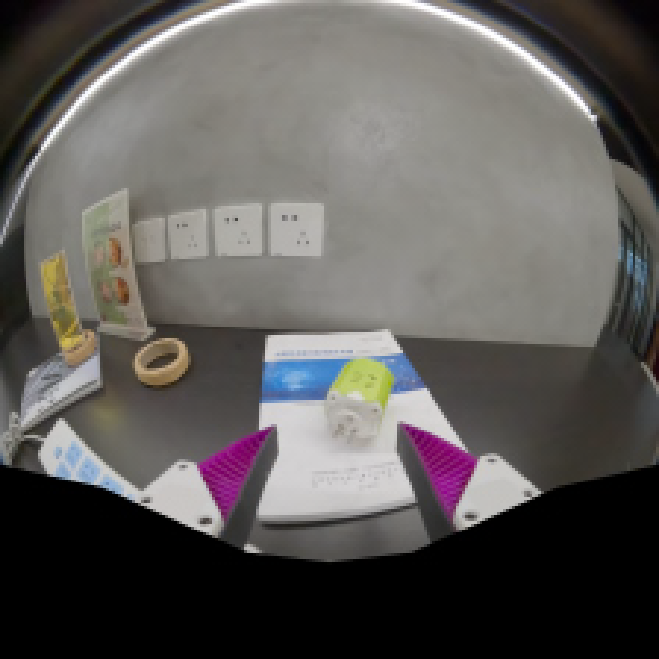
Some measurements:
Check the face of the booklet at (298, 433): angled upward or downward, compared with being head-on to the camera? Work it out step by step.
Normal (right, down, forward): x=0.03, y=-0.86, z=-0.51
Result: upward
